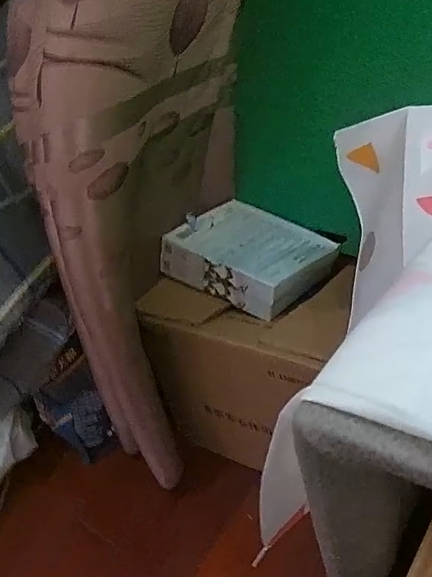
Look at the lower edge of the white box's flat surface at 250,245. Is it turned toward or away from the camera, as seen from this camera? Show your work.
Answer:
Normal (right, down, forward): [0.00, -0.80, -0.60]
Result: Toward the camera.
